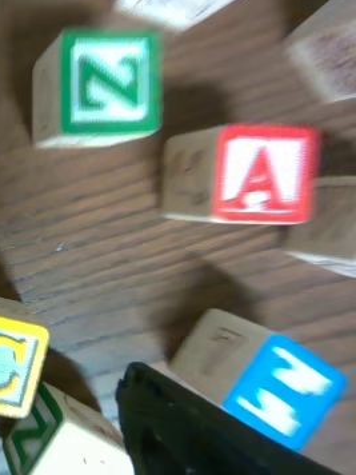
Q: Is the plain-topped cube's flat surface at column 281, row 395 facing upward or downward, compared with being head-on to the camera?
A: Down
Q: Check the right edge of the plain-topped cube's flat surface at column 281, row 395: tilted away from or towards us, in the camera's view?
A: Away
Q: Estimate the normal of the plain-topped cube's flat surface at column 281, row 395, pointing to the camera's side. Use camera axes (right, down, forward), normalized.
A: (0.51, 0.08, -0.86)
